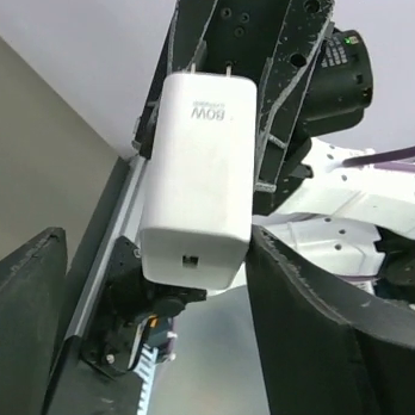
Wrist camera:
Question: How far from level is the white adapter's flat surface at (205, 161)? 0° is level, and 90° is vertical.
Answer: 49 deg

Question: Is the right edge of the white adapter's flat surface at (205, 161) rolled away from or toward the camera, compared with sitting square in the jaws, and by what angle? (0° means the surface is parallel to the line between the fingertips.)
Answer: 0 deg

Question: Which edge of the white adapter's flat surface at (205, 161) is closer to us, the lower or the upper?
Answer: lower

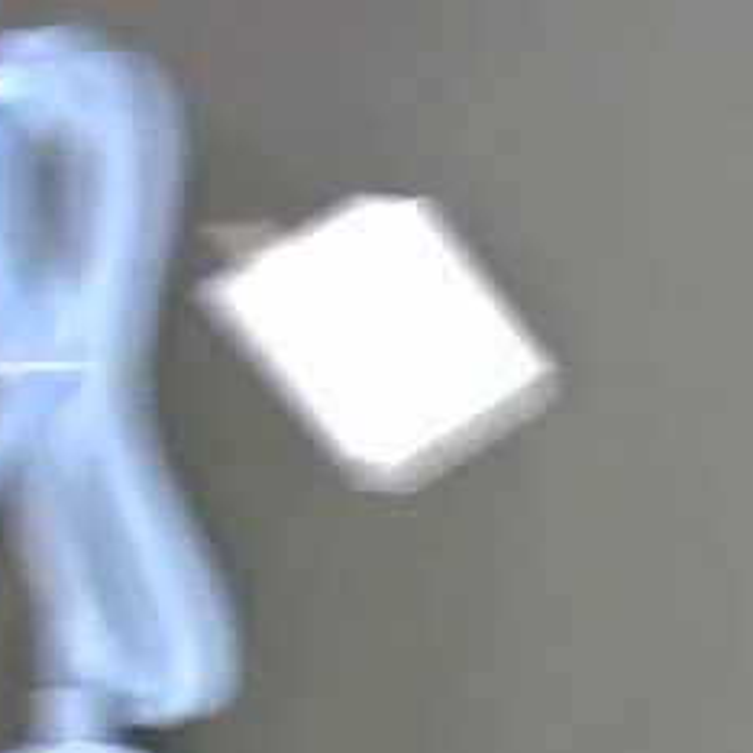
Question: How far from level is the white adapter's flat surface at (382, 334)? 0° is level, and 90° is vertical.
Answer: 1 deg

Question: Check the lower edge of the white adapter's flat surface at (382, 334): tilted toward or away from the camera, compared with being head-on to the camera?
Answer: toward

